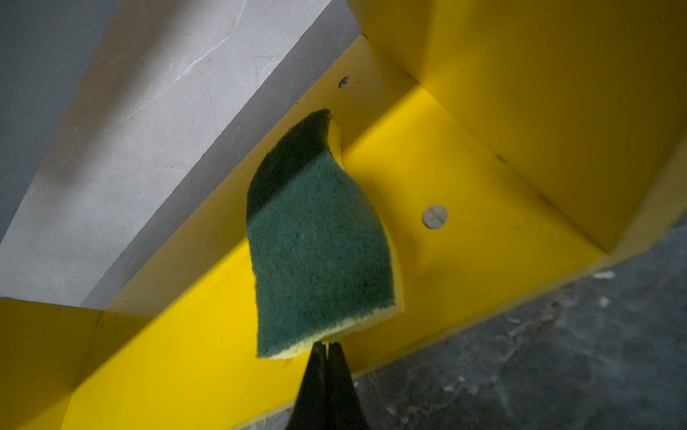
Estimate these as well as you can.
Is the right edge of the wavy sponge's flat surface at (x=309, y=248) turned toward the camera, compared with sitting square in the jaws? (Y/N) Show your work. Normal (right, down, forward): (-0.55, -0.35, -0.76)
Line between the fingertips: (1.00, 0.00, 0.07)
Result: Y
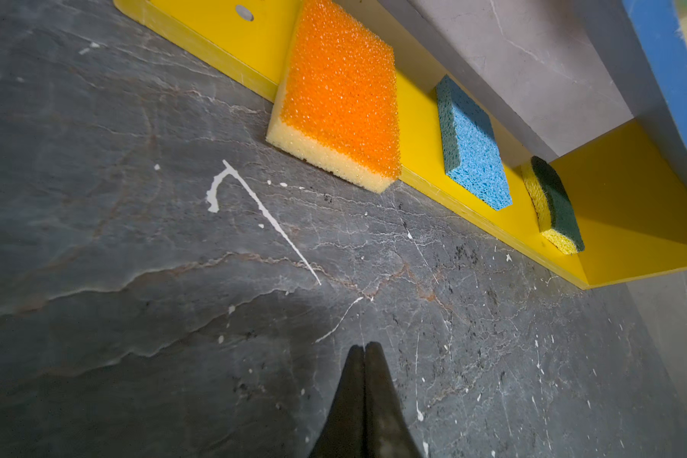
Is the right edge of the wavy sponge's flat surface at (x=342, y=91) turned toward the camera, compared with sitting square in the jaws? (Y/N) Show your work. Normal (right, down, forward): (0.52, -0.36, -0.78)
Line between the fingertips: (1.00, 0.00, -0.08)
Result: N
